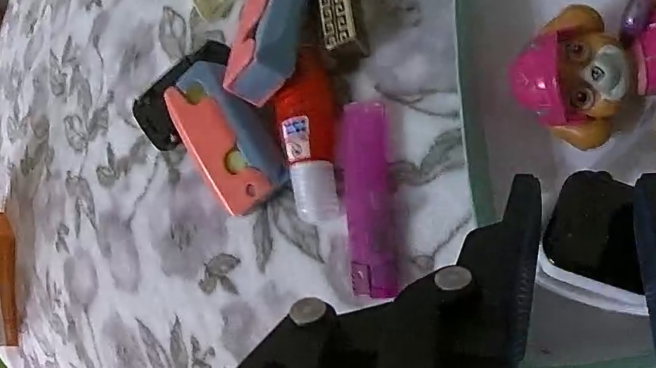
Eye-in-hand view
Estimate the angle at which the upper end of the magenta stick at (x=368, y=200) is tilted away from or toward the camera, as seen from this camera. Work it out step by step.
Ends: upper (x=362, y=101); lower (x=380, y=298)
Axis, lower to upper (right, down, forward): x=-0.04, y=-0.99, z=0.14
Result: 6 deg away.
